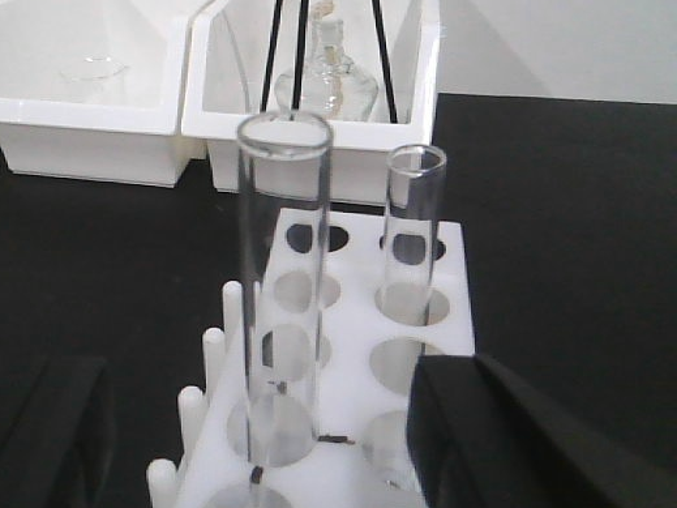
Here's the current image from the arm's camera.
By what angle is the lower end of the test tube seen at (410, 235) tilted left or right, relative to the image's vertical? left by 2°
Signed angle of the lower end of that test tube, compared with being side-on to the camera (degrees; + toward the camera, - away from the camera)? -38
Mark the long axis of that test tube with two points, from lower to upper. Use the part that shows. (406, 324) and (414, 145)
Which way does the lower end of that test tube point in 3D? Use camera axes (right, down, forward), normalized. (0.03, 0.78, 0.62)
